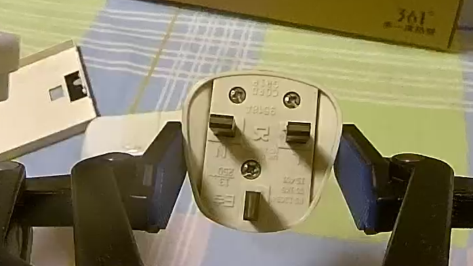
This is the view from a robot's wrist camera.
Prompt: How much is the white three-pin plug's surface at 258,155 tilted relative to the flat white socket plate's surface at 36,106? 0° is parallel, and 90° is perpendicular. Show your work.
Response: Normal (right, down, forward): (-0.04, -0.11, -0.99)
Other normal: (-0.10, -0.53, -0.84)
Result: 26 degrees

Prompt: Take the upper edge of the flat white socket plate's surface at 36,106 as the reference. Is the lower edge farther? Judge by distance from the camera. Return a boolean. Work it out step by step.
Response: Normal (right, down, forward): (-0.10, -0.53, -0.84)
Result: false

